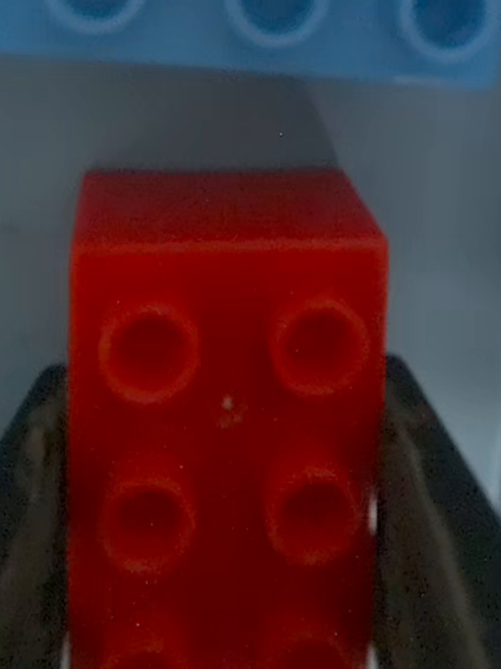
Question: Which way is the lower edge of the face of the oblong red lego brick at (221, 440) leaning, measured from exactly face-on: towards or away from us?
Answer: away from us

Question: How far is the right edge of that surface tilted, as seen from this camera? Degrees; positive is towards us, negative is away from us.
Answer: -5

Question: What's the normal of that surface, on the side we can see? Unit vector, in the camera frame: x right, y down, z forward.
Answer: (0.11, 0.46, -0.88)

